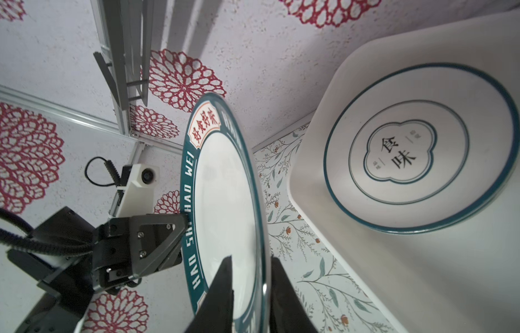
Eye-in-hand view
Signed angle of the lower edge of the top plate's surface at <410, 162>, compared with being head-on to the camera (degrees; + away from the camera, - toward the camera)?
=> -17
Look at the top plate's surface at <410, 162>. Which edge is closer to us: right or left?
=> right
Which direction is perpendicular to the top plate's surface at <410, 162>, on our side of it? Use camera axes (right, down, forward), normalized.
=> x=-0.85, y=-0.25, z=-0.46
